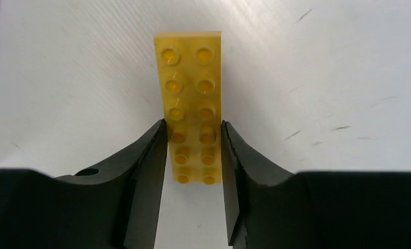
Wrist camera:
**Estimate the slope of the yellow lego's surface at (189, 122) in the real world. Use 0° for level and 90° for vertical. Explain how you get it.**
Normal (right, down, forward): x=-0.02, y=0.57, z=-0.82
Up: x=-0.02, y=0.39, z=-0.92
Result: 11°

